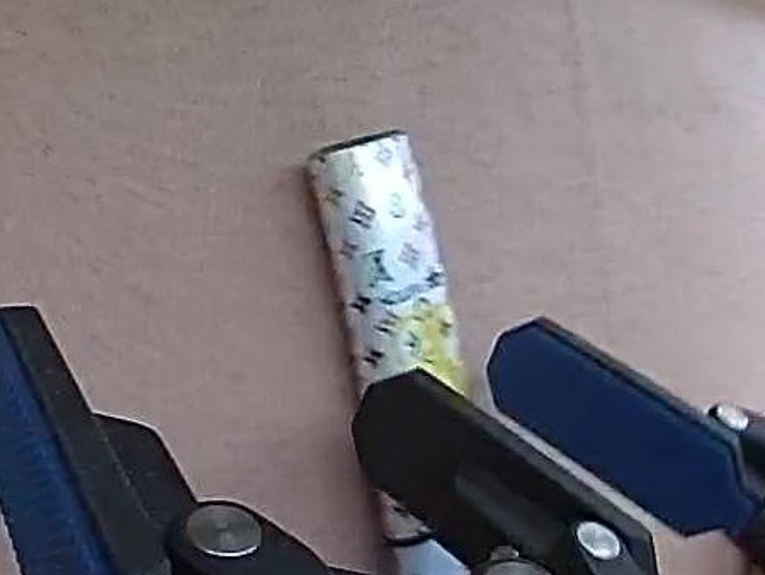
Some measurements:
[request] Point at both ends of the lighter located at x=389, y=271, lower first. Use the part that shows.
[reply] x=420, y=407 and x=353, y=137
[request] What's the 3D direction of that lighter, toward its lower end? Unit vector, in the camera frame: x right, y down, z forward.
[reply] [0.28, 0.96, 0.03]
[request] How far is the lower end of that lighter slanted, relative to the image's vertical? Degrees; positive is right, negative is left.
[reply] 14
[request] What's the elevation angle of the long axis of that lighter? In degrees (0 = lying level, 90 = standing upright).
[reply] 0 degrees
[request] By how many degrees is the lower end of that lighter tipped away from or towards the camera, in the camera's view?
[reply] 1 degree away
